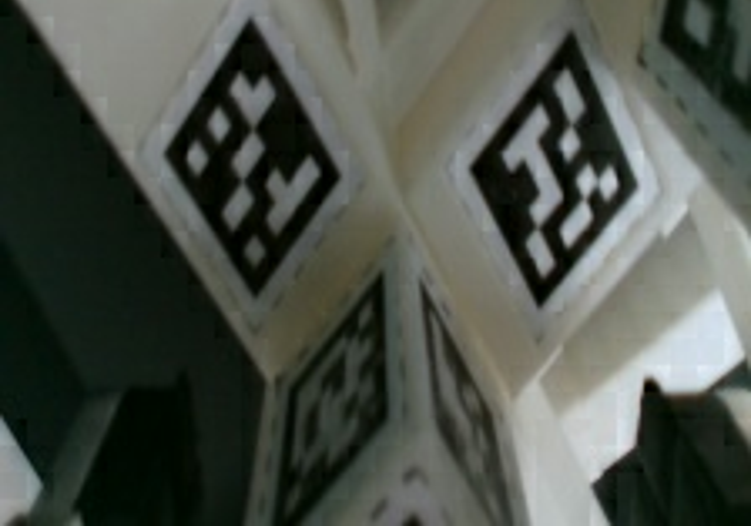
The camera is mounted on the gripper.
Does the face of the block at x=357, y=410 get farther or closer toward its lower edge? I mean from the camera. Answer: Closer
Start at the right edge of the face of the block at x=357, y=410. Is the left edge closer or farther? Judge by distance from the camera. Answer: Farther
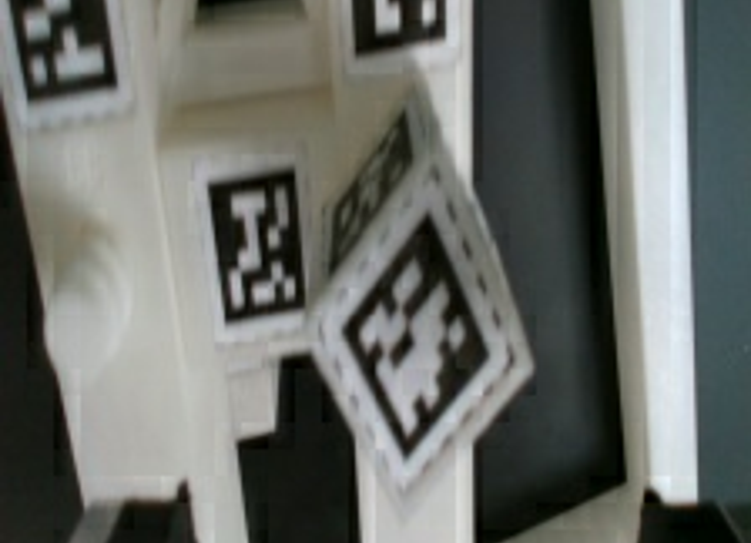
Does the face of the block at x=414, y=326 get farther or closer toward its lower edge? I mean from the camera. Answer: Farther
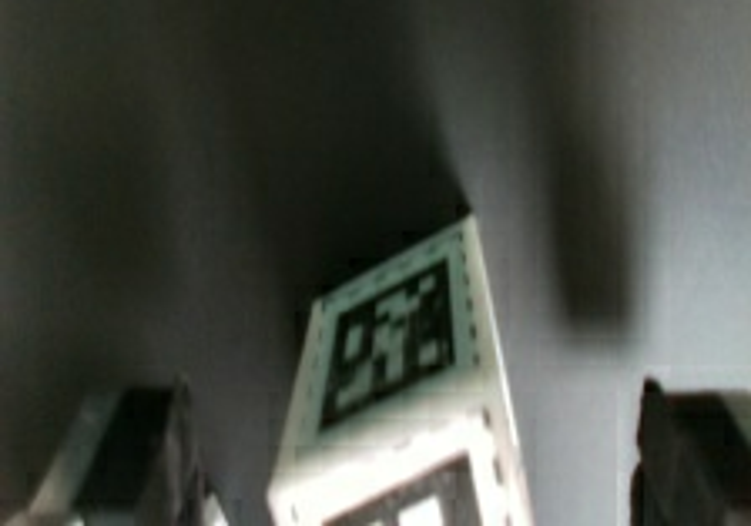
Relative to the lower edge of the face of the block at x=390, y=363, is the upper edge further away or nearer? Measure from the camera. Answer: Further away
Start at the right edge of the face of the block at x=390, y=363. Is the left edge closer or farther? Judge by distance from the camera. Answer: Farther
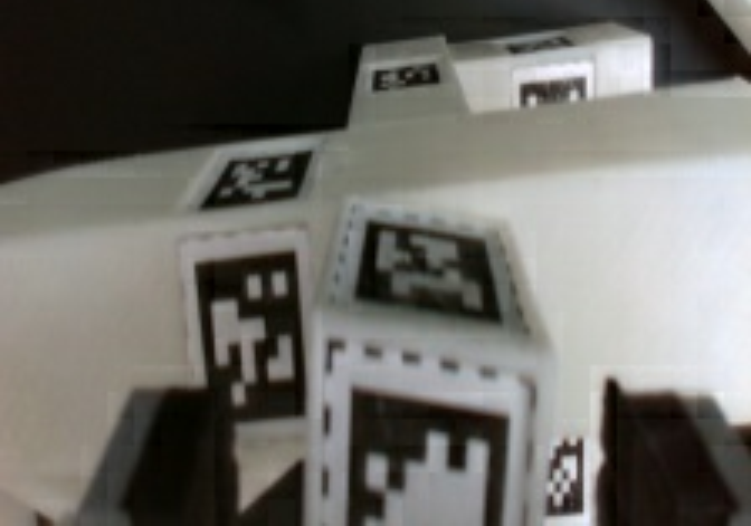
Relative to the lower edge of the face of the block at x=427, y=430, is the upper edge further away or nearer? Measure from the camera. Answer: Nearer
